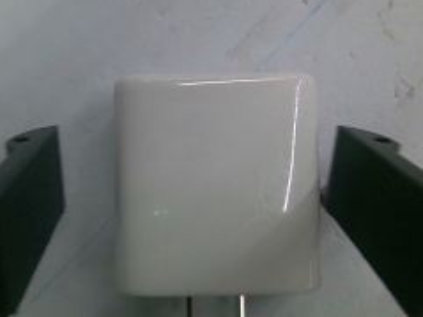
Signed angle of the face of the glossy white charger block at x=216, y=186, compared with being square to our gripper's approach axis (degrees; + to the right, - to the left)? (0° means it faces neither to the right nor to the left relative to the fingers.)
0
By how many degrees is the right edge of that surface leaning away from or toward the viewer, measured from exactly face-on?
away by 8°
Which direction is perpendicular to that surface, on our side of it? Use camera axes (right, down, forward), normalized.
[0.12, 0.00, -0.99]
